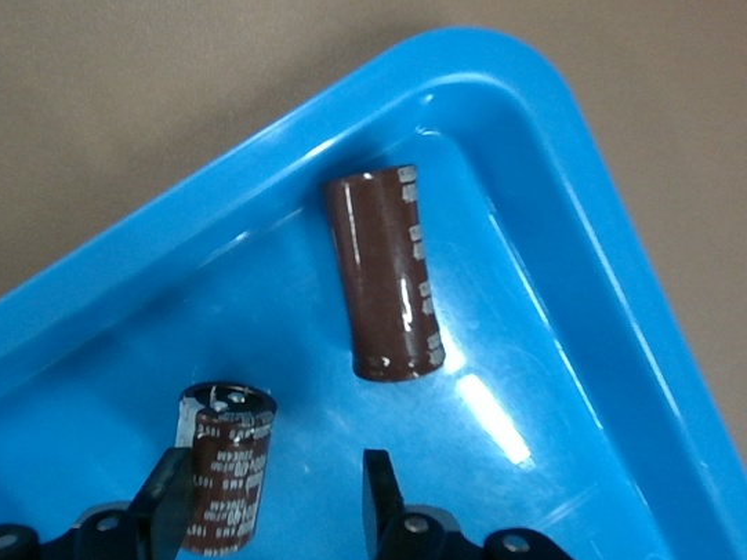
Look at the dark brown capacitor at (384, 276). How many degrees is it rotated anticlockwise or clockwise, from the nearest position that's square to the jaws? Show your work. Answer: Ends: lower (404, 379); upper (364, 172)
Axis, upper to lower (right, down, forward): [0.19, 0.96, 0.22]
Fingers: [-0.12, -0.06, 0.99]
Result: anticlockwise by 11 deg
